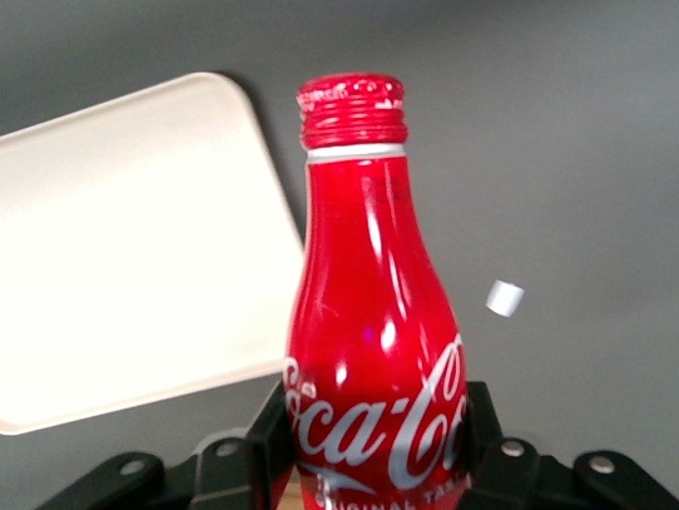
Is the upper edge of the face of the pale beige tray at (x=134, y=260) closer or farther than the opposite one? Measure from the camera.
closer
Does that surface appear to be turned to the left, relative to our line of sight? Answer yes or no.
yes
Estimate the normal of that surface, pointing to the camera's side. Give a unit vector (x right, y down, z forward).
[-0.17, 0.31, -0.93]
